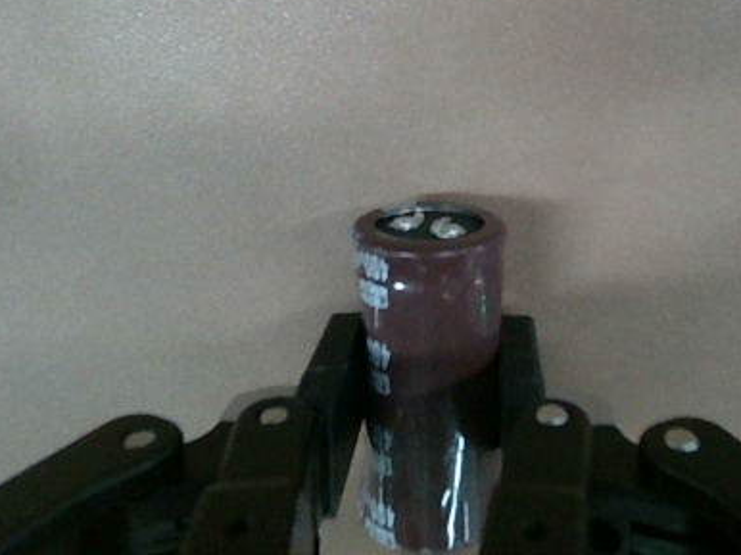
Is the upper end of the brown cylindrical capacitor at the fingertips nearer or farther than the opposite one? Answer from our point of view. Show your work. Ends: upper (x=431, y=202); lower (x=430, y=550)
Axis, lower to upper (right, down, forward): [-0.02, -0.95, -0.30]
Result: Nearer.
